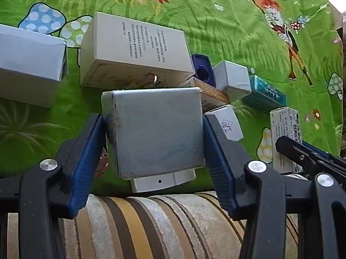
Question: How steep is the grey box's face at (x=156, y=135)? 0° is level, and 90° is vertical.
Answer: 16 degrees.

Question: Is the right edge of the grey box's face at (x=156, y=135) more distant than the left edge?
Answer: Yes.

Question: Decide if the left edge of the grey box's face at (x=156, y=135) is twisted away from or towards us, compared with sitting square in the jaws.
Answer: Towards.

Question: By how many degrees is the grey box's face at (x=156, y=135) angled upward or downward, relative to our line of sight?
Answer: 1 degree down.

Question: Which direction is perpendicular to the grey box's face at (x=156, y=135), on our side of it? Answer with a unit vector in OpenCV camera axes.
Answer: x=0.44, y=0.00, z=-0.90

